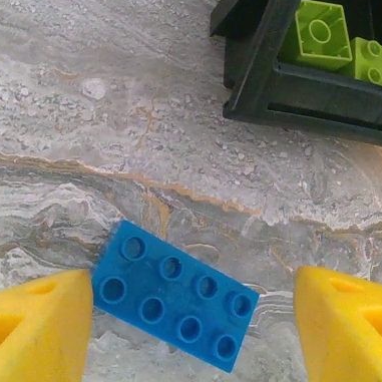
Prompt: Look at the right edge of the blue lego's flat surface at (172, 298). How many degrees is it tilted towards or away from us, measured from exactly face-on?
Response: Away from us by 17°.

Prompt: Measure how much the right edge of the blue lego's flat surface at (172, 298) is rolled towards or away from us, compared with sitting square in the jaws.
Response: Away from us by 19°.

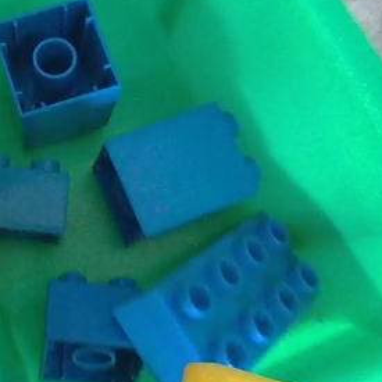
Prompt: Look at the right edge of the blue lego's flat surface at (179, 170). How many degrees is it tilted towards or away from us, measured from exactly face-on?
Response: Away from us by 18°.

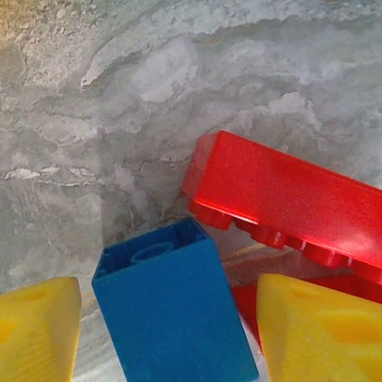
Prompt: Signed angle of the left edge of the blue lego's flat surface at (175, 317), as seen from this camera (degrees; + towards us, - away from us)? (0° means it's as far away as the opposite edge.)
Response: 6

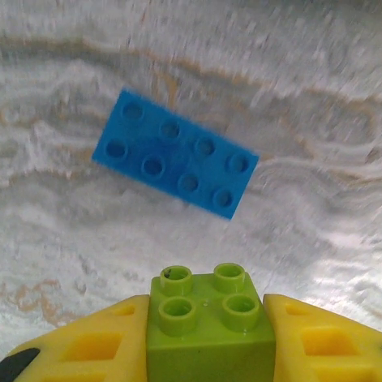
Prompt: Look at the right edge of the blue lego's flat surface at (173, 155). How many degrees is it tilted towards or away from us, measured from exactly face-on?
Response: Away from us by 2°.

